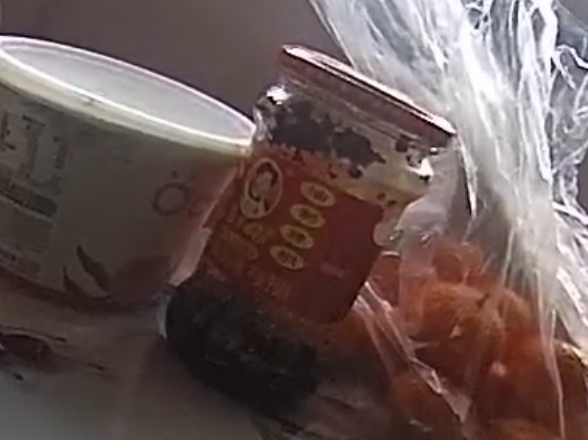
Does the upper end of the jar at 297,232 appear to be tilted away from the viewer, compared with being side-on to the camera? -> No
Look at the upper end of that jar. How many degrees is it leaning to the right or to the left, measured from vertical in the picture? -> 25° right
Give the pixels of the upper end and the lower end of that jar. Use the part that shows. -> 369,76 and 221,390
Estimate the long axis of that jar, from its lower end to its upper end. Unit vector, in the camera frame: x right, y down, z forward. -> x=0.42, y=-0.88, z=-0.24
